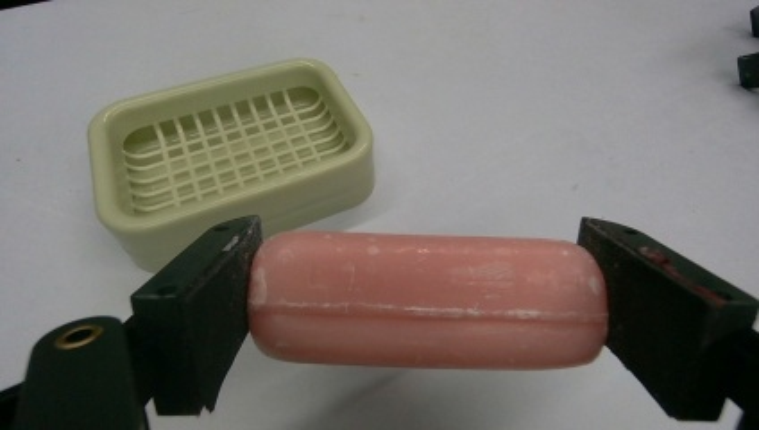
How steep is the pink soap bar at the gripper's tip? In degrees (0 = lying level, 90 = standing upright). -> 2°
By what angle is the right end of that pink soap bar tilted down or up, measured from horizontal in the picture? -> 3° down
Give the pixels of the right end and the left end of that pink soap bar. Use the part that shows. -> (x=607, y=313) and (x=249, y=293)
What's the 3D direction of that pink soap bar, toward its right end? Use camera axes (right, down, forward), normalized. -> x=1.00, y=0.05, z=-0.03
